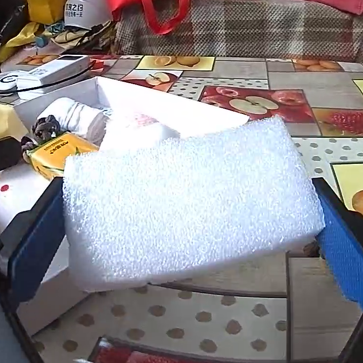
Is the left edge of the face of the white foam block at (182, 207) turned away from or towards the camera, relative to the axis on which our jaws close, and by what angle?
3 degrees away.
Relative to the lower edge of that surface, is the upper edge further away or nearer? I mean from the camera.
Further away.
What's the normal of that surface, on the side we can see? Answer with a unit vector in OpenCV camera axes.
x=-0.06, y=-0.37, z=-0.93
